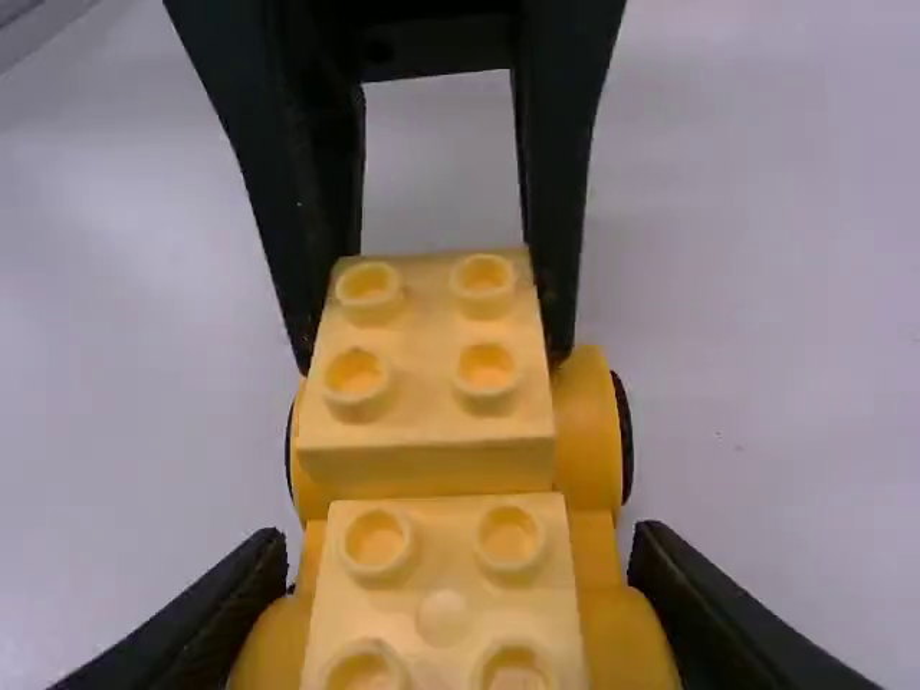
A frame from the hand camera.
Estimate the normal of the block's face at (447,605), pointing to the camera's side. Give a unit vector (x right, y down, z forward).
[-0.11, -0.66, -0.75]
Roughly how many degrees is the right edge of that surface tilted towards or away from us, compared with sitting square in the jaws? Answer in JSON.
{"direction": "towards", "degrees": 6}
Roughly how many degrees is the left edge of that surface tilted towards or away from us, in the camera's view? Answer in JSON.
{"direction": "away", "degrees": 8}
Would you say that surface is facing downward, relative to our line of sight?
no
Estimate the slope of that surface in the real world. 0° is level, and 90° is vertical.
1°
